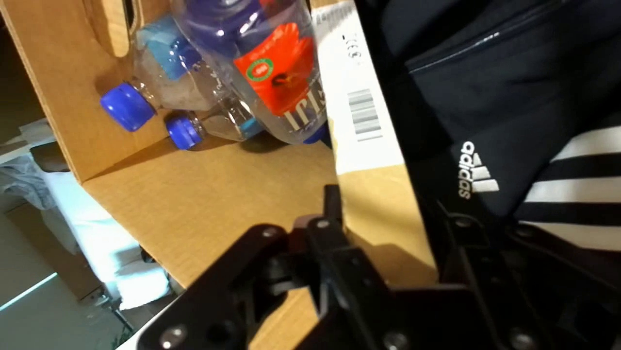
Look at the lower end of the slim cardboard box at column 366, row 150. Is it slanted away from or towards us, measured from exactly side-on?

towards us

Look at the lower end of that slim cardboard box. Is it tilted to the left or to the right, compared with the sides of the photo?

to the right

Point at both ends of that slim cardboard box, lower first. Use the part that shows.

column 403, row 291 and column 328, row 6

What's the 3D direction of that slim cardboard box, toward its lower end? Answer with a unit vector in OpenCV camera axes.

x=0.15, y=0.87, z=-0.47

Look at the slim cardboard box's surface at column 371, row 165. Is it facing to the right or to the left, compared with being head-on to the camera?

to the left

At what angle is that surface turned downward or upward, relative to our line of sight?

26° upward

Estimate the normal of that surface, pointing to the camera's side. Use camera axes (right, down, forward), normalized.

x=-0.30, y=-0.41, z=-0.86

